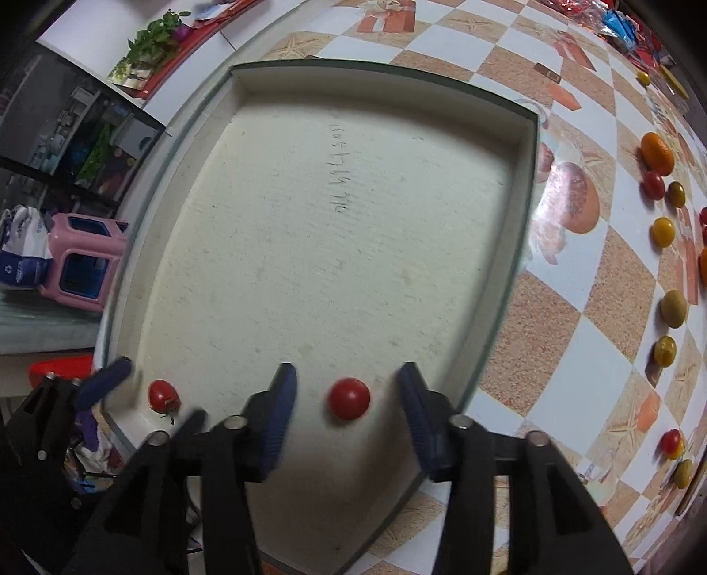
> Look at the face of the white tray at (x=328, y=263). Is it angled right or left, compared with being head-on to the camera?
left
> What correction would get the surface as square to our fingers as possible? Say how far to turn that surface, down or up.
turn it down by 19°
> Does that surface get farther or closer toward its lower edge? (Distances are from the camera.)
closer
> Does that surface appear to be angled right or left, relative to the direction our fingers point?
left
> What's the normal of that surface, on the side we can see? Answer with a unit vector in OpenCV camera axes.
[-0.18, -0.12, -0.98]
